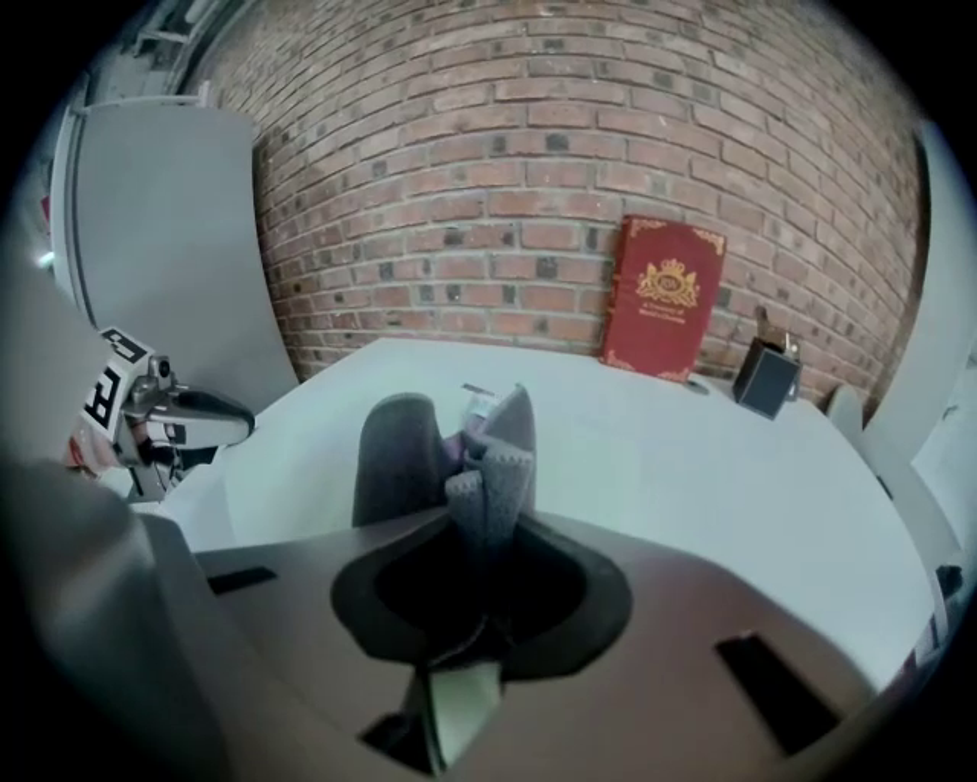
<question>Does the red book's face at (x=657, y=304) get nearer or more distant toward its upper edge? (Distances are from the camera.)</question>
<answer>nearer</answer>
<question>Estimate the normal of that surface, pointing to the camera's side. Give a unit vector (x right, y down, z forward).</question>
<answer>x=-0.46, y=0.47, z=-0.75</answer>
